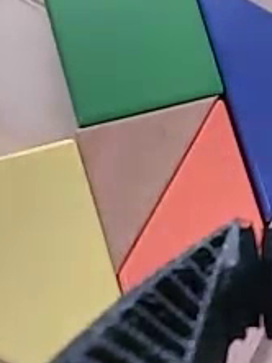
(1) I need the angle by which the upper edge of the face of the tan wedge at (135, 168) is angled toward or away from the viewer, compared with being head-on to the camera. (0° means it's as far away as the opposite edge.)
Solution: Away by 13 deg
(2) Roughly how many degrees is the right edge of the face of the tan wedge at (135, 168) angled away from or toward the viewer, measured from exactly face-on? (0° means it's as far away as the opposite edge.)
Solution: Away by 1 deg
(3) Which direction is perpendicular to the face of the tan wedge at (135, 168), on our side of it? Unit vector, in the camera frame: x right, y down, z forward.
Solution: [0.01, -0.21, -0.98]
